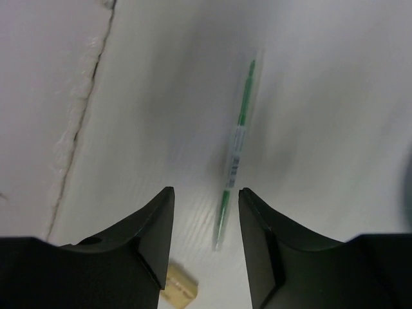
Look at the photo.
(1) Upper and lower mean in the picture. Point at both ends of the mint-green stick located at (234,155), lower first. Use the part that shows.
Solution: (215,250) and (254,60)
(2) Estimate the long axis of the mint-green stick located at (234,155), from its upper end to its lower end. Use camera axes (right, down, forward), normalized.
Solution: (-0.18, 0.97, 0.18)
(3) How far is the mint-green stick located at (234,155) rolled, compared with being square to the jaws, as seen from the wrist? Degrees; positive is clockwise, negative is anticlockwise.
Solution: 13
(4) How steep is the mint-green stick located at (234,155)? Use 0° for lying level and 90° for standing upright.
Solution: 0 degrees
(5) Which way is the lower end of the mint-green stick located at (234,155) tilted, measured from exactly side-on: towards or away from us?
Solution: Away
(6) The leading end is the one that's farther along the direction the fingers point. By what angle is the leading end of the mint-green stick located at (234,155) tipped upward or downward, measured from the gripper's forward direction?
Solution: Up by 52 degrees
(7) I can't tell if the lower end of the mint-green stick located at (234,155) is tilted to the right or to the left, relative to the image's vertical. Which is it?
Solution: Left
